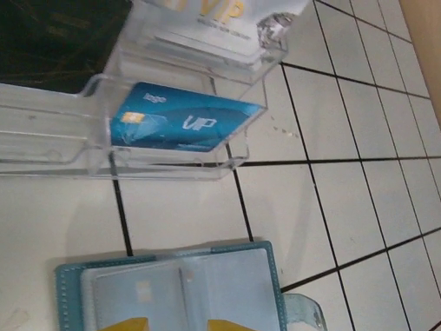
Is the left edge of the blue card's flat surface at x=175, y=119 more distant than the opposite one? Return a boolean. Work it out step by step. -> Normal (right, down, forward): x=0.30, y=0.88, z=-0.38
Result: false
